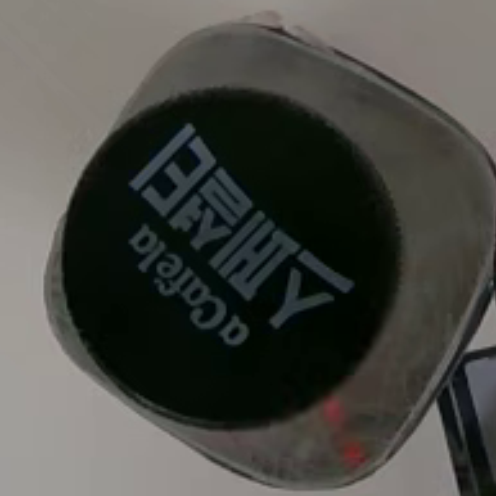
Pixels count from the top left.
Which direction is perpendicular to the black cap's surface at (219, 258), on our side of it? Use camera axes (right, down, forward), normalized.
x=-0.13, y=0.03, z=-0.99

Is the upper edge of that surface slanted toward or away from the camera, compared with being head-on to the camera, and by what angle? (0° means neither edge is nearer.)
Toward by 2 degrees

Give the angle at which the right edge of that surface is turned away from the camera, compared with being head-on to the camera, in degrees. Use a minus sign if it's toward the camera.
-9

